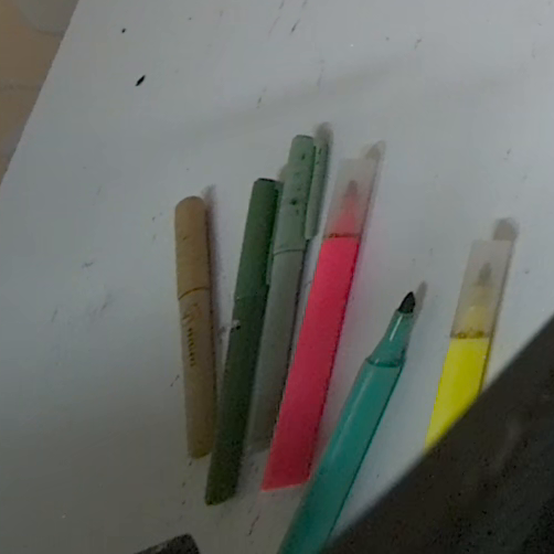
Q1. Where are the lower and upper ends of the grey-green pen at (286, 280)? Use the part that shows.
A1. (258, 448) and (310, 134)

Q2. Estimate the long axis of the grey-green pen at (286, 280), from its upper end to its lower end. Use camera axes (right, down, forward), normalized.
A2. (-0.02, 0.99, -0.12)

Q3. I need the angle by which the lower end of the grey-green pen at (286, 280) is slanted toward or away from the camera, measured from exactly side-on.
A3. 7° toward the camera.

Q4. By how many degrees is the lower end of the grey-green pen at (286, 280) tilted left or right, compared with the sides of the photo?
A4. 9° left.

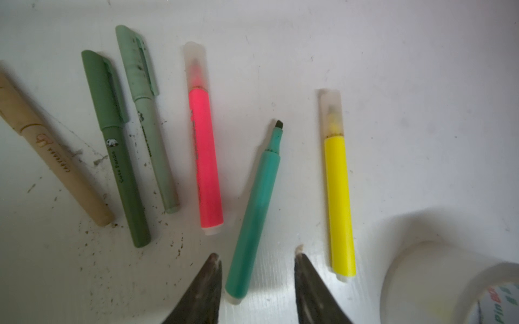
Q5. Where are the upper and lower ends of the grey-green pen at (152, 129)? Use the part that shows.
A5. (127, 25) and (172, 213)

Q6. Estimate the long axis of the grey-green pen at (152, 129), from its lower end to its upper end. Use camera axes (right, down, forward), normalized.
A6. (-0.30, -0.95, 0.10)

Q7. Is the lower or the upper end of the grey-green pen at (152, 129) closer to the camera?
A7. The lower end.

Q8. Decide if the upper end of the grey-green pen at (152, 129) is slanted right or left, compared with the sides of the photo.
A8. Left.

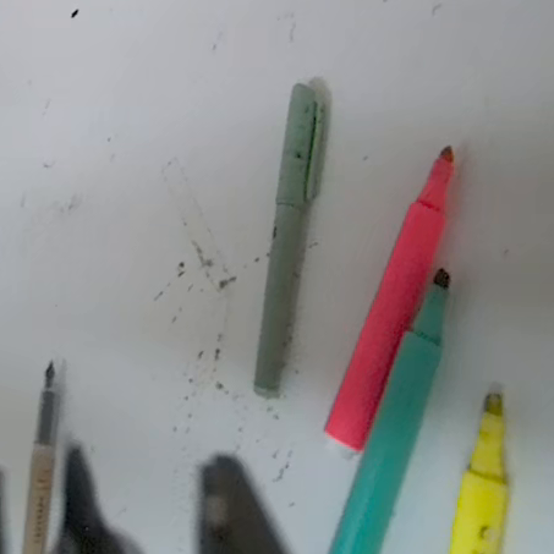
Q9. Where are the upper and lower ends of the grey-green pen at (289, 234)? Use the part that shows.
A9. (312, 82) and (265, 396)

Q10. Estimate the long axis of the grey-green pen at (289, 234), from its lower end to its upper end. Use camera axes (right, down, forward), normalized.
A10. (0.19, -0.97, 0.13)

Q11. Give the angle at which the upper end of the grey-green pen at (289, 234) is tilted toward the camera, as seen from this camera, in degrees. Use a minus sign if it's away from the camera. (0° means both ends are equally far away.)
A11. -10

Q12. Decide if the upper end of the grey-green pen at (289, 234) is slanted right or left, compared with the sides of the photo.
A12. Right.

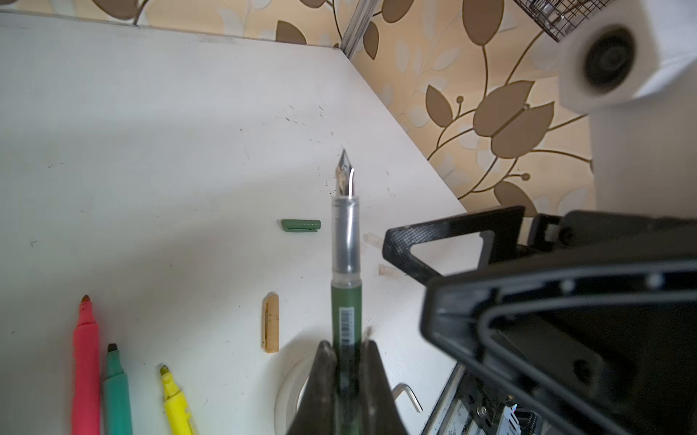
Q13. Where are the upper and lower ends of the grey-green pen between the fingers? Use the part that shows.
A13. (346, 150) and (346, 434)

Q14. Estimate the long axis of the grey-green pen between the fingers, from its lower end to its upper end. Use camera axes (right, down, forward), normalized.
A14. (0.00, -1.00, 0.05)

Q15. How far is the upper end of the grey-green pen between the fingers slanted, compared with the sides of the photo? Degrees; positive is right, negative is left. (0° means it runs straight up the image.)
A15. 0

